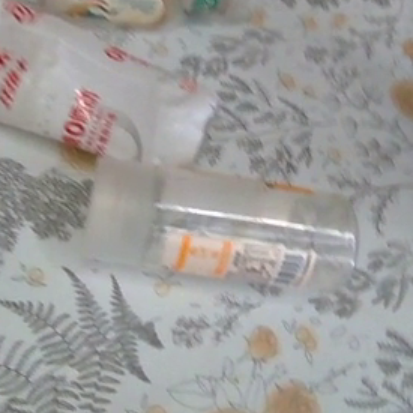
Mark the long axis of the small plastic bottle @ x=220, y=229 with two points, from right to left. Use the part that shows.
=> x=356, y=251 and x=89, y=207
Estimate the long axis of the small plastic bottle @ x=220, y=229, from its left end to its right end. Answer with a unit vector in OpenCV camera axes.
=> (0.97, 0.16, 0.16)
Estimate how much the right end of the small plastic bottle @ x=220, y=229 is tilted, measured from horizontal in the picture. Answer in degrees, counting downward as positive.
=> 9
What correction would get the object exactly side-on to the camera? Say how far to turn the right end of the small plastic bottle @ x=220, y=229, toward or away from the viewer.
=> Turn it 11 deg toward the viewer
